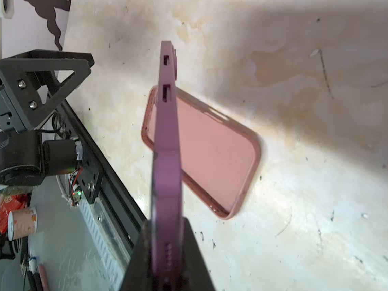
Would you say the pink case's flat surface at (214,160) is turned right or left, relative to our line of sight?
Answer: left
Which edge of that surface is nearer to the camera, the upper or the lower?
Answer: upper
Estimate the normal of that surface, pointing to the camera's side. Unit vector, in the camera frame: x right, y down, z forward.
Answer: [-0.67, 0.07, -0.74]
